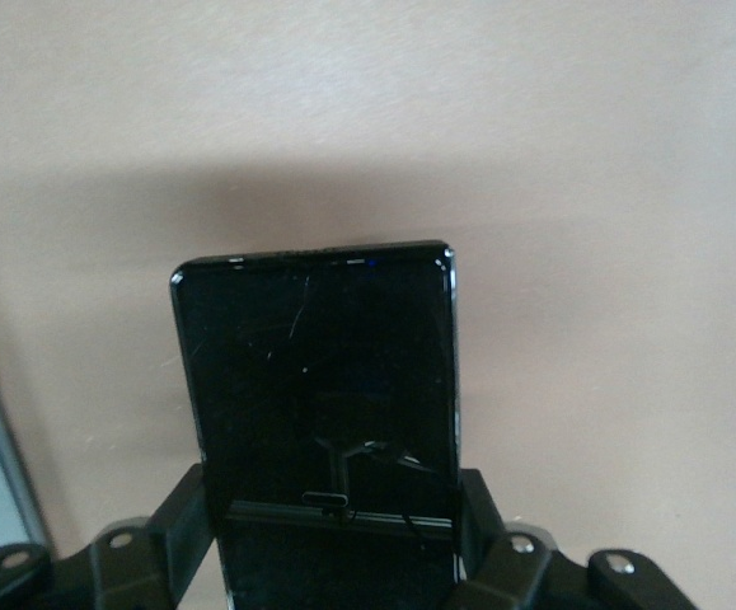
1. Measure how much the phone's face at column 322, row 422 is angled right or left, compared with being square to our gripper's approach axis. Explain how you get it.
Normal (right, down, forward): (-0.06, 0.23, -0.97)
Fingers: (0.00, -0.11, 0.99)
Result: 4° left
